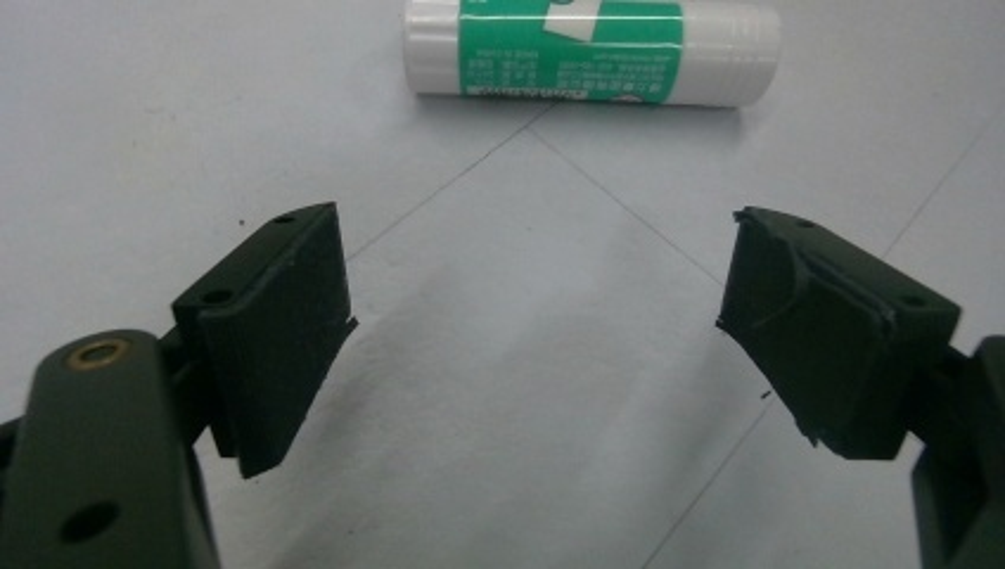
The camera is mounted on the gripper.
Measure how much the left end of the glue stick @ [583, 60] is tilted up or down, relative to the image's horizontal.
Up by 2°.
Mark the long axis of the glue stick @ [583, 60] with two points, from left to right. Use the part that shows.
[404, 56] and [776, 66]
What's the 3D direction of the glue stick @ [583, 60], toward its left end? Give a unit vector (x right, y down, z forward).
x=-1.00, y=-0.03, z=0.02
